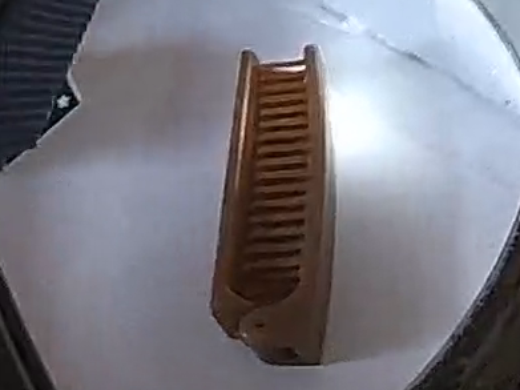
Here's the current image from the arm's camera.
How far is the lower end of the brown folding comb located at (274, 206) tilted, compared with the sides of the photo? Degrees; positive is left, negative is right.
2
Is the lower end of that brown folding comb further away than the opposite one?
no
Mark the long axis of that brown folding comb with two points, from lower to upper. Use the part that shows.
(270, 363) and (280, 46)
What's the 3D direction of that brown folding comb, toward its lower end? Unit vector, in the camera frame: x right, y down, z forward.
x=-0.05, y=0.82, z=-0.57
